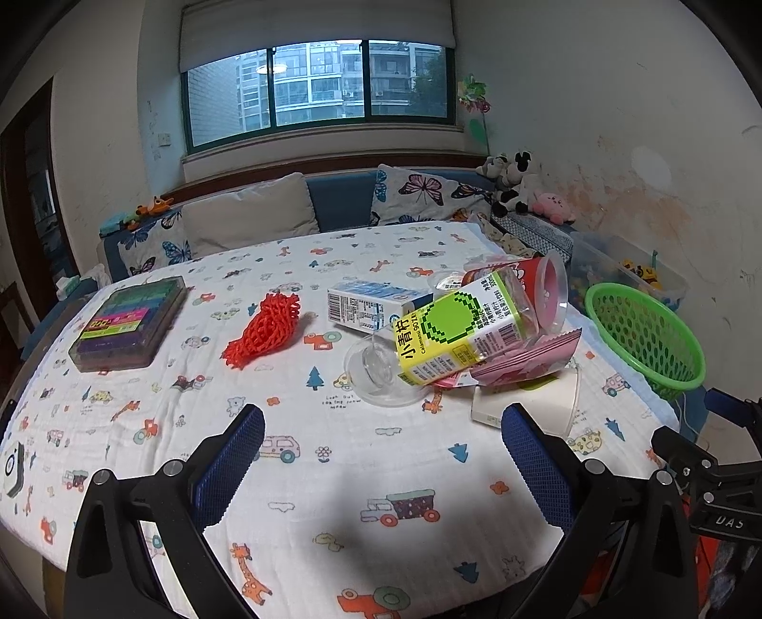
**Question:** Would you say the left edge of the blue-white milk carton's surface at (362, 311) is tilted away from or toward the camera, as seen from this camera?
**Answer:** away

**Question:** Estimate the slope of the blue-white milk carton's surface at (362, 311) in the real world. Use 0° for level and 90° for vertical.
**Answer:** 77 degrees

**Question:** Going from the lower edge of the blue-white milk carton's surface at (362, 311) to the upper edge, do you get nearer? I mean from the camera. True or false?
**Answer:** true

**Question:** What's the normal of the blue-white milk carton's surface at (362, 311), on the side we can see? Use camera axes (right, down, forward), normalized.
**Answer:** (-0.57, 0.27, -0.77)

